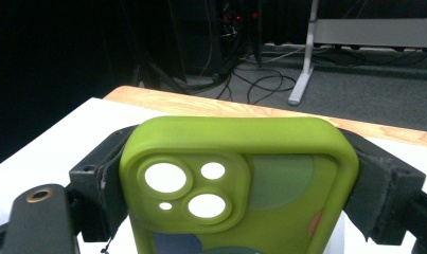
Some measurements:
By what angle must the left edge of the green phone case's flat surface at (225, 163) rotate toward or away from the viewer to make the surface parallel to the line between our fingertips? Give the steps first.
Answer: Normal (right, down, forward): x=0.04, y=0.44, z=-0.90
Line between the fingertips: x=1.00, y=0.01, z=0.03
Result: turn it 1 deg away from the viewer
